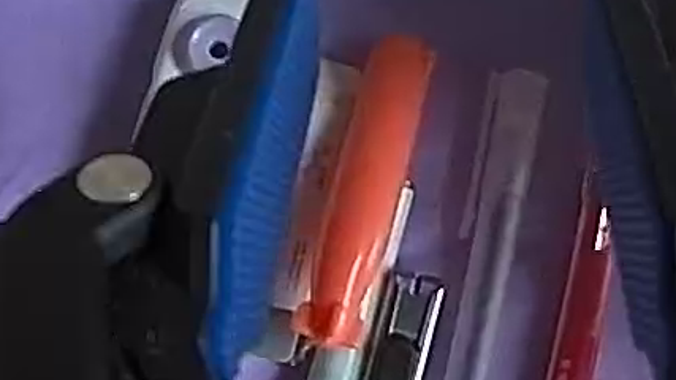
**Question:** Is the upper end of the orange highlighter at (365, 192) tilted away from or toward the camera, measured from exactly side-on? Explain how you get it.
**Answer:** Ends: upper (406, 34); lower (323, 348)
Axis, lower to upper (right, down, forward): [0.26, -0.91, 0.31]
Result: away from the camera

